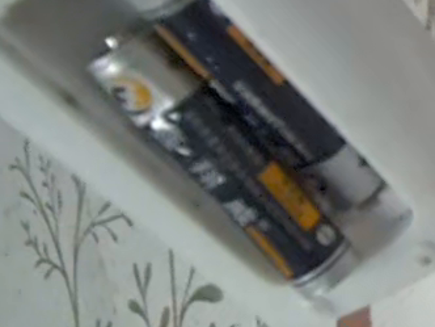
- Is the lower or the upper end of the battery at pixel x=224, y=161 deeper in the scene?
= the lower end
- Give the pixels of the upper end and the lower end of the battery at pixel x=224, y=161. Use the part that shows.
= x=104, y=41 and x=331, y=269
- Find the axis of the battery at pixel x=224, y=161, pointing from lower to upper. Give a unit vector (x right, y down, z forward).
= (-0.61, -0.70, -0.38)
